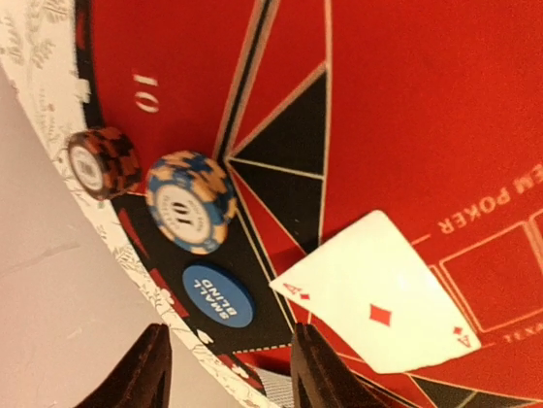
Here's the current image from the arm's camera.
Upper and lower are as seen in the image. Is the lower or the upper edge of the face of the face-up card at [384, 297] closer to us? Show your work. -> Normal (right, down, forward): [-0.44, 0.50, -0.75]
Result: Upper
